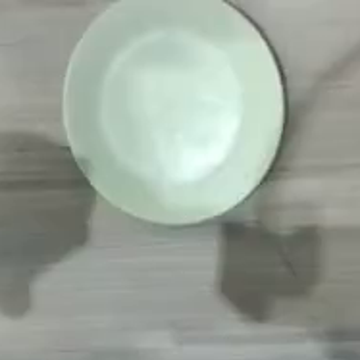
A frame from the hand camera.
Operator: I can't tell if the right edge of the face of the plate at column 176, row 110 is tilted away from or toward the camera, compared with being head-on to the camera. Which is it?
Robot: toward
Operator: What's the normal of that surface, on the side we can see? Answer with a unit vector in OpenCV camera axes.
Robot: (-0.26, 0.08, -0.96)
